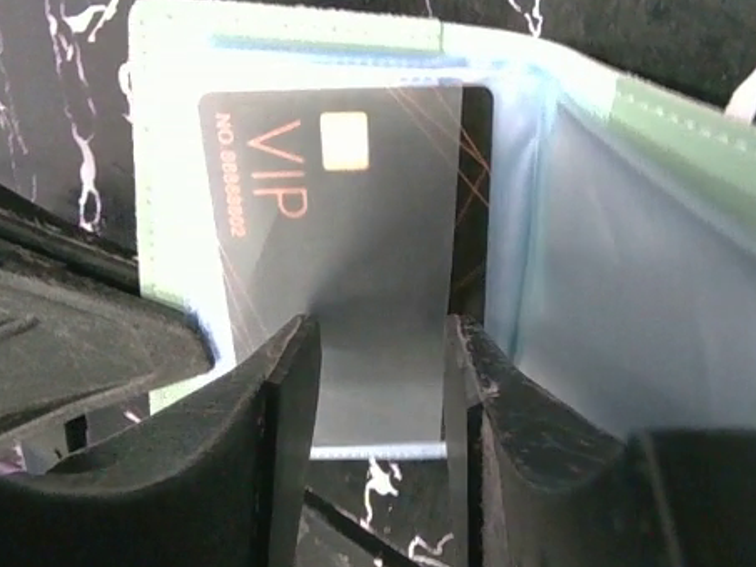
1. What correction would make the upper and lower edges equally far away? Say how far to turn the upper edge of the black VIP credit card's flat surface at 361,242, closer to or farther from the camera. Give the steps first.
Normal (right, down, forward): (-0.01, 0.49, -0.87)
Result: Turn it farther from the camera by 26 deg.
